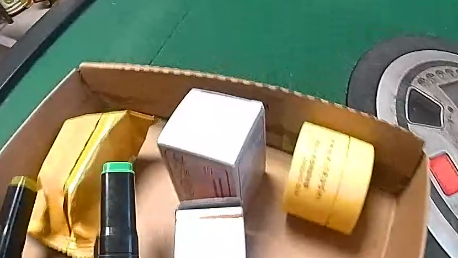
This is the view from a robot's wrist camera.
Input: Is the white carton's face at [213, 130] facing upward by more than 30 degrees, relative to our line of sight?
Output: Yes.
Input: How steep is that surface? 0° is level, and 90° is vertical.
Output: 3 degrees.
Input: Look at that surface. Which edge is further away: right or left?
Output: Left.
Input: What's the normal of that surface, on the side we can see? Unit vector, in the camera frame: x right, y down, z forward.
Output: (-0.13, -0.65, -0.74)
